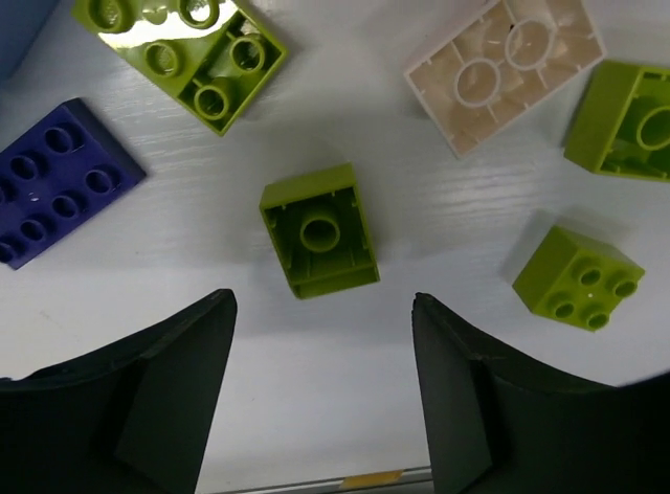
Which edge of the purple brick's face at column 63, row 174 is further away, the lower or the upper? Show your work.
Normal (right, down, forward): x=0.05, y=0.46, z=-0.89
Result: Lower.
